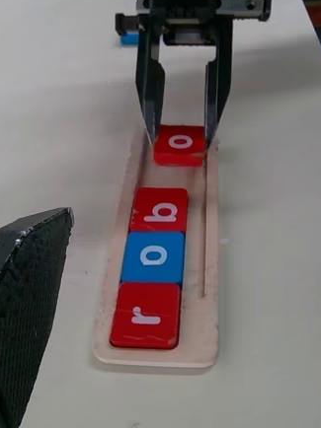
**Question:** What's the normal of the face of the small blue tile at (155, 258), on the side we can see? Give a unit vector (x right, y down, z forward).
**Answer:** x=-0.10, y=-0.60, z=-0.79

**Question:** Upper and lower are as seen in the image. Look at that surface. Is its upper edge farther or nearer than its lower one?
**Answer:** Farther

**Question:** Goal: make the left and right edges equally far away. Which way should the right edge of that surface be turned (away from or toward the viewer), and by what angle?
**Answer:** Turn it 8 degrees away from the viewer

